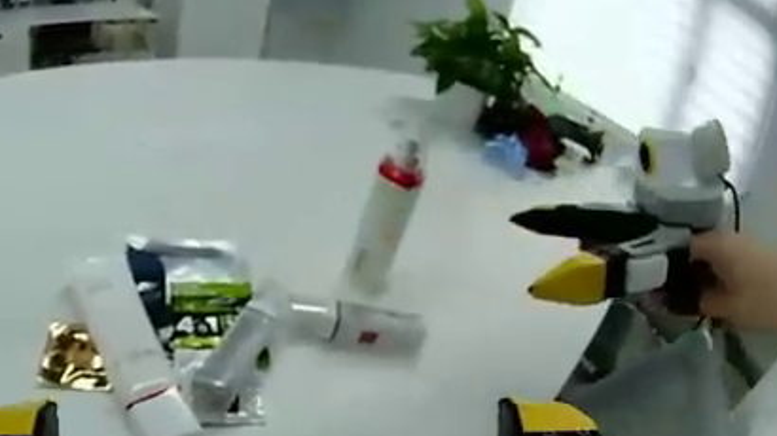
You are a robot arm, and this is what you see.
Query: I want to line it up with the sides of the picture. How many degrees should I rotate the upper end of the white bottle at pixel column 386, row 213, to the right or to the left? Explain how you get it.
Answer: Ends: upper column 411, row 139; lower column 359, row 287
Result: Turn it 19 degrees left
